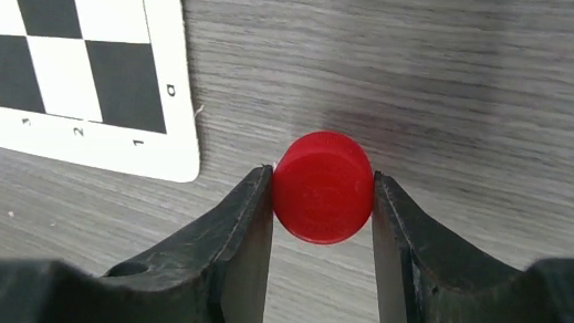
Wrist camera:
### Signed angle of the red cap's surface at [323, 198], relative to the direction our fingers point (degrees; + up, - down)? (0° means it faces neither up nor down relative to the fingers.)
40

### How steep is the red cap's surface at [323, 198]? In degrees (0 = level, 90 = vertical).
25°

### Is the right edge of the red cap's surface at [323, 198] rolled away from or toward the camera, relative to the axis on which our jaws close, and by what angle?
2° toward

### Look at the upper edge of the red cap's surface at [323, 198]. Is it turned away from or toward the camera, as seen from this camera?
Toward

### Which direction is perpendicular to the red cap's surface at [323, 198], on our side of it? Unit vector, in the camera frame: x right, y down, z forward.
x=-0.13, y=0.25, z=-0.96

